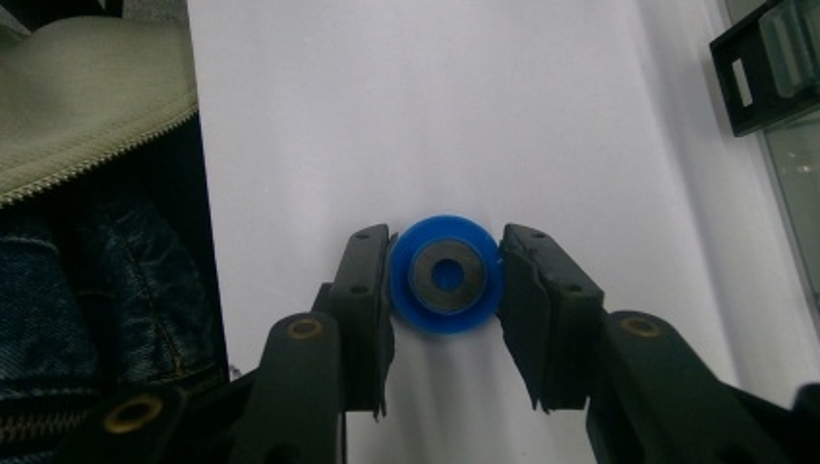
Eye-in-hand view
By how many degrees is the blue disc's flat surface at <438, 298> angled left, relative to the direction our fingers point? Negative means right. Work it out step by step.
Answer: Normal (right, down, forward): (-0.01, 0.05, -1.00)
Fingers: (-0.01, -0.31, 0.95)
Result: 1
